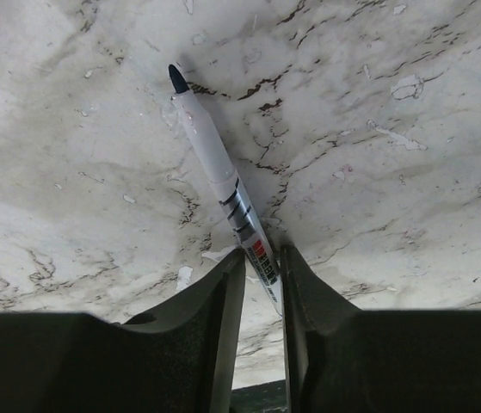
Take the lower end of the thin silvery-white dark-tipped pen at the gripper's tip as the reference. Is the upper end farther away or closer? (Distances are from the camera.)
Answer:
closer
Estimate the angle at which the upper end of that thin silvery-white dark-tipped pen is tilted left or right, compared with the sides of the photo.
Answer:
25° left
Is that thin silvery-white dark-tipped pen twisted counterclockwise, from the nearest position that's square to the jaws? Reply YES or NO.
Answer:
YES
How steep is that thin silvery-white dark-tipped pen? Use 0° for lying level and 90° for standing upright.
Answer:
2°
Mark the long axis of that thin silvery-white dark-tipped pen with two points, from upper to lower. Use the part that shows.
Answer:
column 169, row 64 and column 288, row 313
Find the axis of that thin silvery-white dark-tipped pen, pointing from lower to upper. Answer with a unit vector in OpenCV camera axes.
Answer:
[-0.32, -0.69, -0.65]
